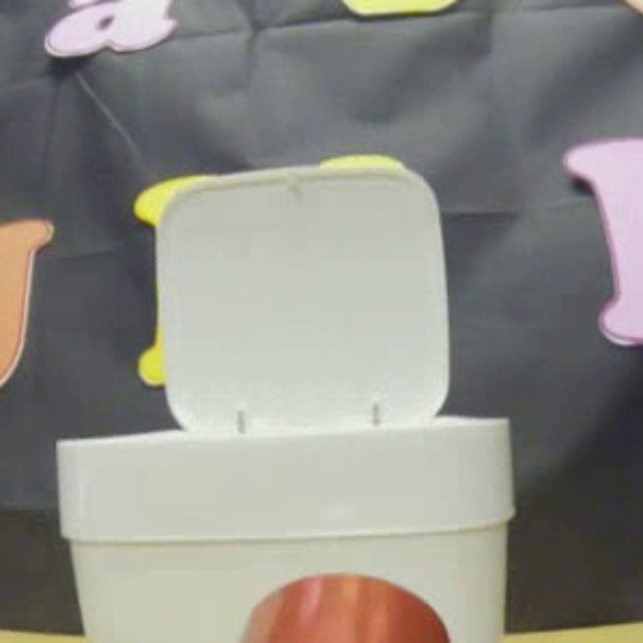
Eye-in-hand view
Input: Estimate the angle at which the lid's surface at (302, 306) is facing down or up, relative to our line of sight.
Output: Up by 7 degrees.
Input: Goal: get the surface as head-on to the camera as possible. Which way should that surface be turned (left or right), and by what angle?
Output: Turn it right by 5 degrees.
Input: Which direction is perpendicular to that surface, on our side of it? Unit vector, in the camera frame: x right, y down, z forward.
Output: (-0.06, -0.10, -0.99)
